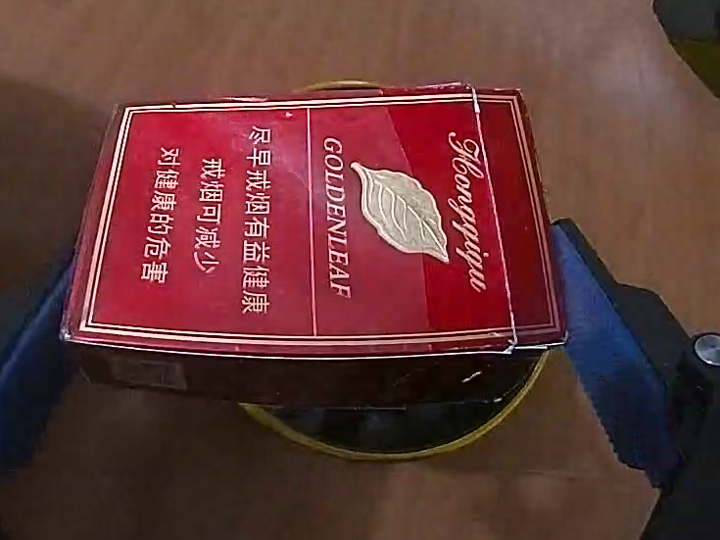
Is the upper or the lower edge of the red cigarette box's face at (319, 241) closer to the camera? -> Lower
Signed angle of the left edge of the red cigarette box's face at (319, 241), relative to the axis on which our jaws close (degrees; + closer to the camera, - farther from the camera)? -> 1
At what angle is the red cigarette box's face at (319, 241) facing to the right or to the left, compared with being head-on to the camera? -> Right by 2°
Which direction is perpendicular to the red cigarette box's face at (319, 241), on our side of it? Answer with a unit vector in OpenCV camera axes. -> (0.08, -0.39, -0.92)
